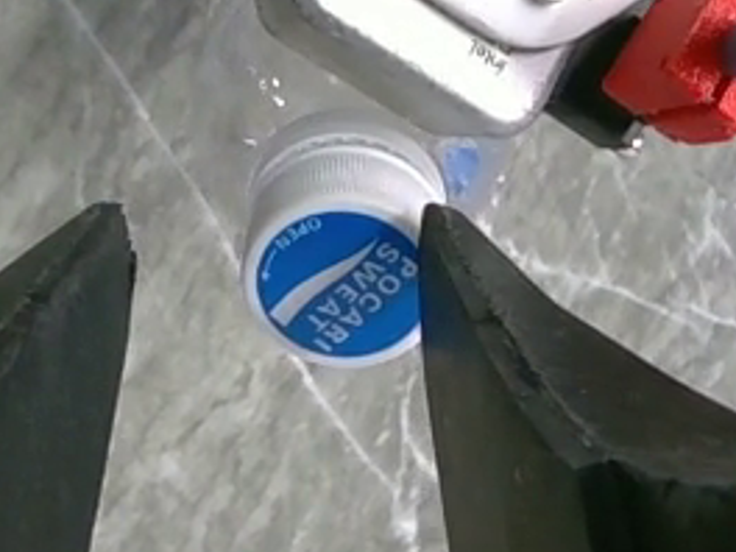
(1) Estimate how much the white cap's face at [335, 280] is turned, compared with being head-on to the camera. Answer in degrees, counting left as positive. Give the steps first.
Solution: Normal (right, down, forward): (0.02, 0.60, -0.80)
Result: 0
